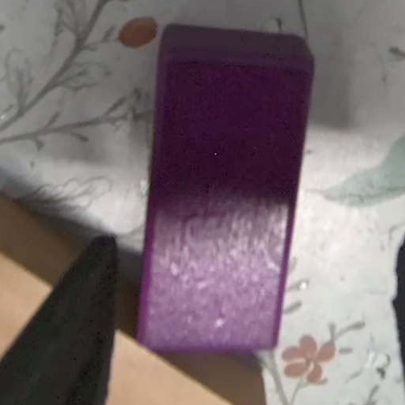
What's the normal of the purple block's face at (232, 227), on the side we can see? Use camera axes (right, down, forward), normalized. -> x=0.01, y=0.57, z=-0.82
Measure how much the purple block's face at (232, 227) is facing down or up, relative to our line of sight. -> down by 37 deg
